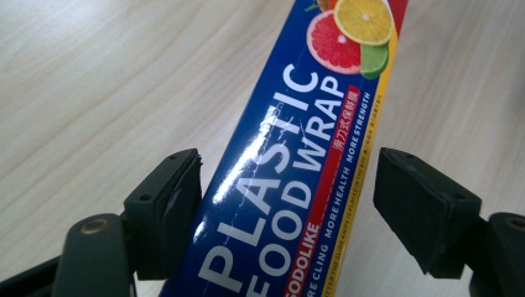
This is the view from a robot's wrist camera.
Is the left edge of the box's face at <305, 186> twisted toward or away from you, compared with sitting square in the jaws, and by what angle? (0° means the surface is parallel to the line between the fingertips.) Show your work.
Normal (right, down, forward): x=0.10, y=-0.21, z=-0.97
Line between the fingertips: x=1.00, y=0.01, z=0.00
Result: 6° toward
